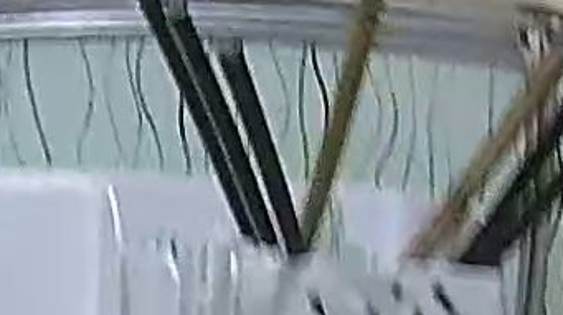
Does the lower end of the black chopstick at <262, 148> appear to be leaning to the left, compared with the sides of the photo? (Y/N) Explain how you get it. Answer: Ends: lower <296, 256>; upper <225, 42>
Result: N
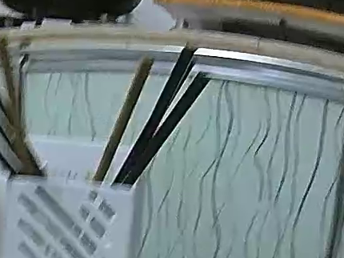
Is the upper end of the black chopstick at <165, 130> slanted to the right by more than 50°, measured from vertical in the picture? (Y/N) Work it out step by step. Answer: Ends: upper <206, 74>; lower <124, 187>
Result: N
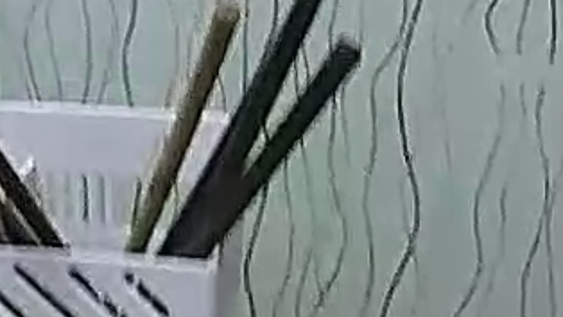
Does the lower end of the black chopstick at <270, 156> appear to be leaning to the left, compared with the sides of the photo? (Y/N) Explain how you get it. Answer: Ends: lower <184, 268>; upper <355, 43>
Result: Y
